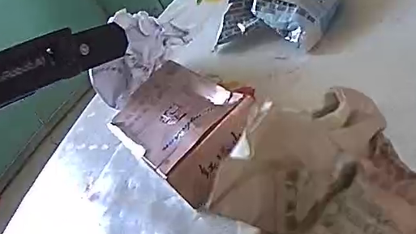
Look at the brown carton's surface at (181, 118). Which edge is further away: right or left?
The left edge.
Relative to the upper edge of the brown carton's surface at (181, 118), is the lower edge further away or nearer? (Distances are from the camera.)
Nearer.
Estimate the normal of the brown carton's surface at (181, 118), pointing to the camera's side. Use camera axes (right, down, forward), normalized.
[-0.54, -0.68, -0.50]
